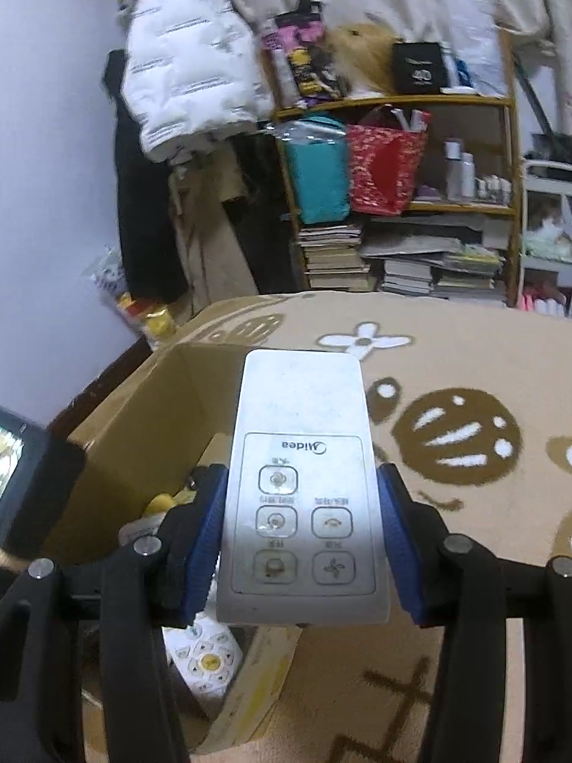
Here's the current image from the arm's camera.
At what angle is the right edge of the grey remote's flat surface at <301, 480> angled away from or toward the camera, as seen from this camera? 4 degrees away from the camera
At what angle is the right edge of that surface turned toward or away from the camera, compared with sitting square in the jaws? 4 degrees away from the camera
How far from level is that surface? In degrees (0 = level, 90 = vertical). 15 degrees
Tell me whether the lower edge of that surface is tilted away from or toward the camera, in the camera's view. toward the camera
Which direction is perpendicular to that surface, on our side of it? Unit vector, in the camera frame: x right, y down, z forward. x=0.04, y=-0.68, z=-0.73
